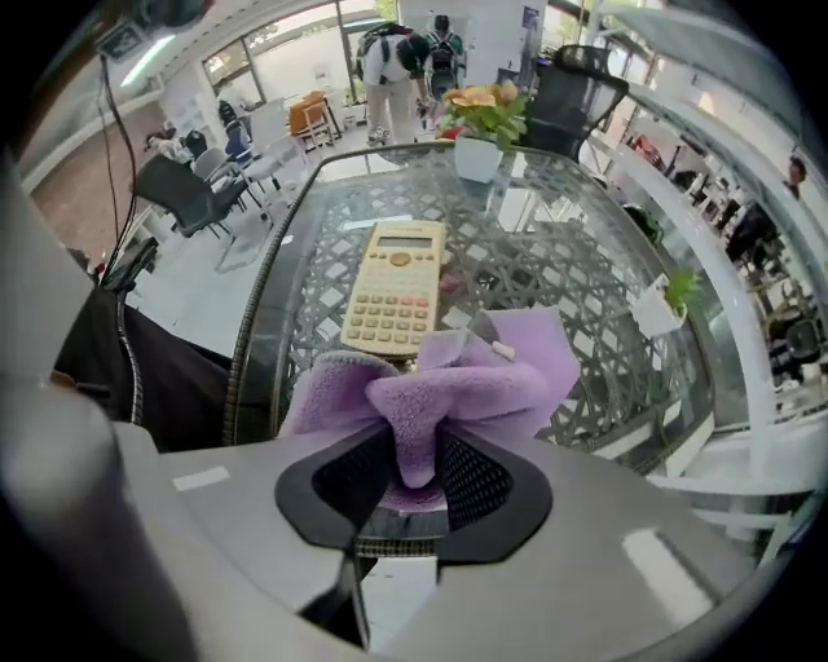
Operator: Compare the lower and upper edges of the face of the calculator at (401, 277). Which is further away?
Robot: the upper edge
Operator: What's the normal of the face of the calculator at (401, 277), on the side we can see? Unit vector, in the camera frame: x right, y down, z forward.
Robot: (-0.04, -0.36, -0.93)
